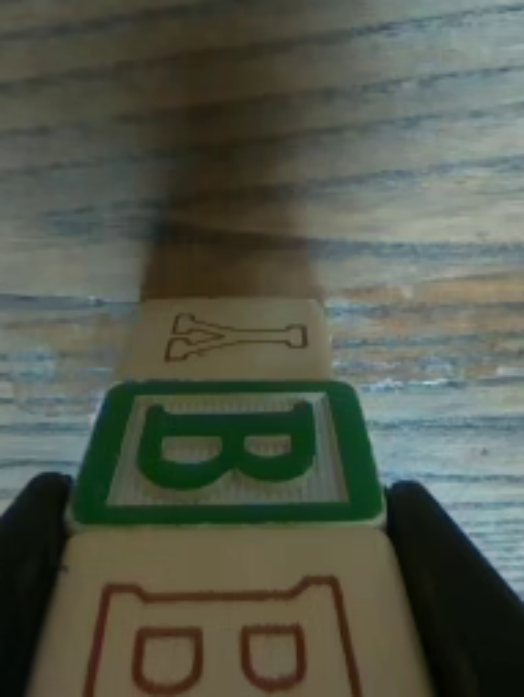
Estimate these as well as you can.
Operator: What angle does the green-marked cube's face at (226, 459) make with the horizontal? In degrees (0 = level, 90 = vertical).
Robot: 86 deg.
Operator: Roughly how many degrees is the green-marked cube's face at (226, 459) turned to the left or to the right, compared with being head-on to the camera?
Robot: To the right by 1 deg.
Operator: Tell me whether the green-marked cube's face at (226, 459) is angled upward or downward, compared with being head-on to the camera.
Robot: Upward.
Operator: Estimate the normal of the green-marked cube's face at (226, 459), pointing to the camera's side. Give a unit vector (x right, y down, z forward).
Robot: (0.03, -0.89, -0.46)
